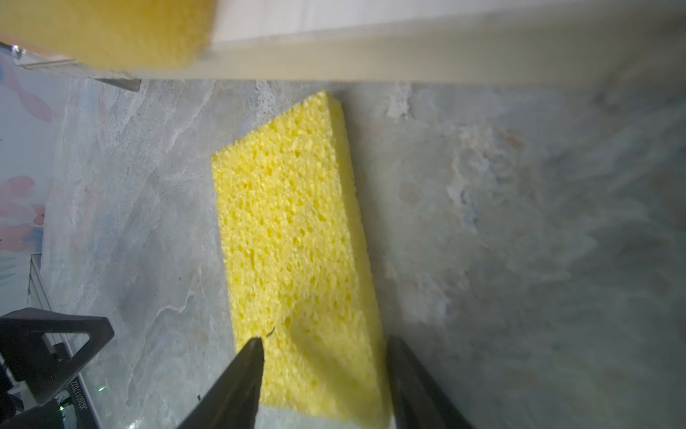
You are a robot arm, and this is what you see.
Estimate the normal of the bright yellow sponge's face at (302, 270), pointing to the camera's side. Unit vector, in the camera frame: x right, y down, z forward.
(-0.44, 0.01, -0.90)

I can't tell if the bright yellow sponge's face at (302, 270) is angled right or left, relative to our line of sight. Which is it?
Left

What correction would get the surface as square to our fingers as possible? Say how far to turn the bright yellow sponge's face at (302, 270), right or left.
Turn it right by 34 degrees

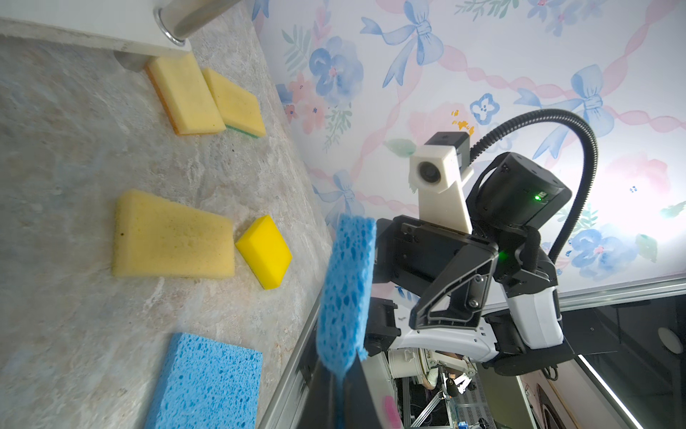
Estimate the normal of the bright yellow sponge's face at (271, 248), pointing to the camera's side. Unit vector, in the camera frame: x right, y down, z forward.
(0.90, -0.28, -0.34)

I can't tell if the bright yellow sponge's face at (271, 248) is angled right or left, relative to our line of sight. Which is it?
Right

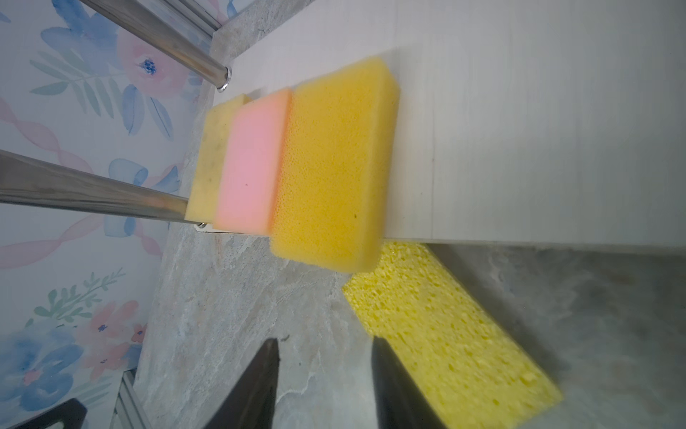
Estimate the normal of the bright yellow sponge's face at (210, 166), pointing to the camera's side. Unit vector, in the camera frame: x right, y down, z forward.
(-0.53, -0.19, -0.83)

